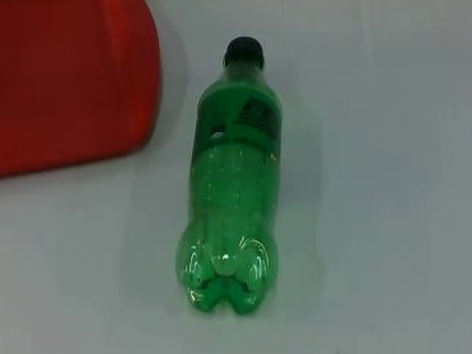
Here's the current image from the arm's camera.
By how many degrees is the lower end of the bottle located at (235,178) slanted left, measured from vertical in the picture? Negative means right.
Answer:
4
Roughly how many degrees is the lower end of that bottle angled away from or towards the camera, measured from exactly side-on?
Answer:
towards by 43 deg
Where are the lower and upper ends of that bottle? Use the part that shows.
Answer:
(225,312) and (245,37)
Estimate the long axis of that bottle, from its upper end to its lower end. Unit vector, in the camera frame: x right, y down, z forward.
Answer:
[-0.05, 0.75, -0.66]
